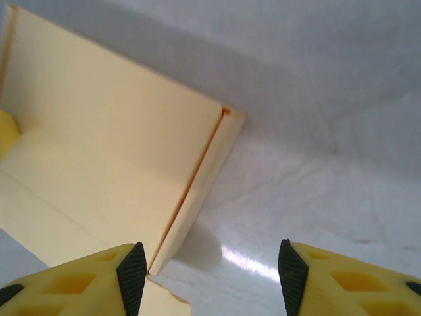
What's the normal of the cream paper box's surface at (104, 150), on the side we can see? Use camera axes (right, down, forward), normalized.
x=-0.29, y=0.12, z=-0.95
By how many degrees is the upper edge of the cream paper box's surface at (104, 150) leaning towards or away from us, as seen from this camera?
Towards by 7 degrees
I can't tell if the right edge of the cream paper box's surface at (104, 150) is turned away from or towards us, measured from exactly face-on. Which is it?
Towards
